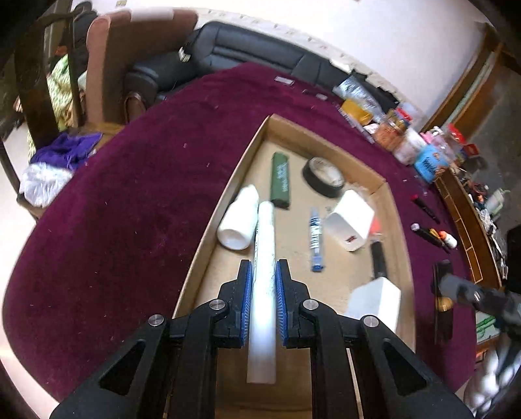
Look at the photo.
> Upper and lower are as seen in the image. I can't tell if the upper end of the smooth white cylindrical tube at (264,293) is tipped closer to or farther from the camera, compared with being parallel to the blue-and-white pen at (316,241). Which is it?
Farther.
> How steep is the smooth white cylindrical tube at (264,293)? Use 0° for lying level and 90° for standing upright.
15 degrees.
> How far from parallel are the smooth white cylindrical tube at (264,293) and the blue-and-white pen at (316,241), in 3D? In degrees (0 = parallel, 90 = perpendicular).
18 degrees.
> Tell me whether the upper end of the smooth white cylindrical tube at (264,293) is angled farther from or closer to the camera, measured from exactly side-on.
Farther.
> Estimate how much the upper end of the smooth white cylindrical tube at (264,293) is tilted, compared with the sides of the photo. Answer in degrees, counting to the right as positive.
0
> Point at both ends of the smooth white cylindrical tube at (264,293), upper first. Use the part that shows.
(264,201) and (263,383)
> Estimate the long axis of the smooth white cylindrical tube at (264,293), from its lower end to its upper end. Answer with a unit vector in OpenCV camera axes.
[0.02, -0.59, 0.81]
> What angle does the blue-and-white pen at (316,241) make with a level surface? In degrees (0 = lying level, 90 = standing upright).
2 degrees.
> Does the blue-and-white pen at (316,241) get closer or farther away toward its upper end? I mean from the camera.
Farther away.
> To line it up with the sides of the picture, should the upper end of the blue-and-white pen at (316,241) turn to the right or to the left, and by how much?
Turn it right by 3 degrees.
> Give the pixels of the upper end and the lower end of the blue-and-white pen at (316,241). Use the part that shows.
(314,210) and (317,272)
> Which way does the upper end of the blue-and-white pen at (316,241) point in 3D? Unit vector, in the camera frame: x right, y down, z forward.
[0.09, -0.80, 0.59]
